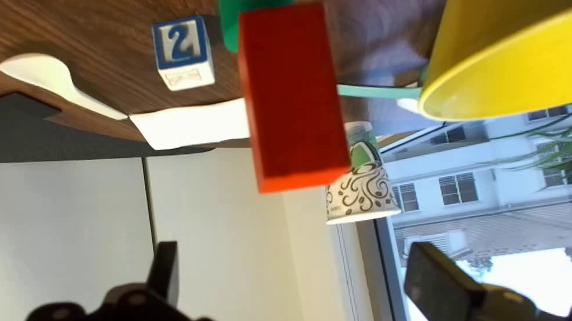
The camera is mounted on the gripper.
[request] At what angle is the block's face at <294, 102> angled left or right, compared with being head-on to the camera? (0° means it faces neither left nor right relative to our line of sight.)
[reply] right by 7°
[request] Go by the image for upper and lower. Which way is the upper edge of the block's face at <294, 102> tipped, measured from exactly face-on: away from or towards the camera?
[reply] away from the camera
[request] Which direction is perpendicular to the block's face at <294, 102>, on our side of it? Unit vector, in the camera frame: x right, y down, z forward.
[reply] [0.10, -0.27, -0.96]
